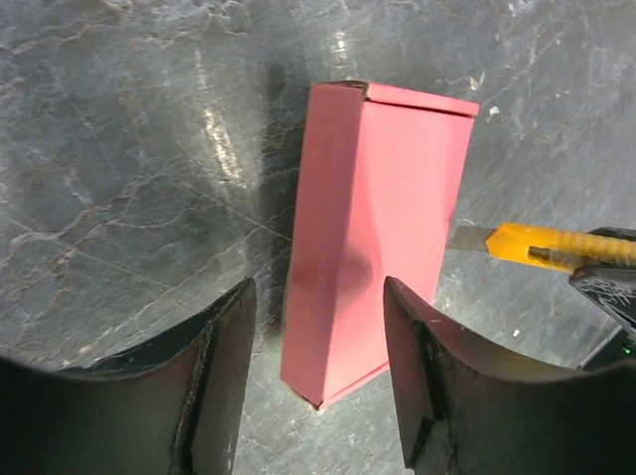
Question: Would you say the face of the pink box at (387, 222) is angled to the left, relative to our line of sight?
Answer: no

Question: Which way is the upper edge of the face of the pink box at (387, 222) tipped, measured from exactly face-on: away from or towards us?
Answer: towards us

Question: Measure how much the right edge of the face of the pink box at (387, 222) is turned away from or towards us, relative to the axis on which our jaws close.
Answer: 41° away from us

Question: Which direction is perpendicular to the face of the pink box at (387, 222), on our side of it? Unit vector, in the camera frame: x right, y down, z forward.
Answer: (0.65, 0.31, -0.69)

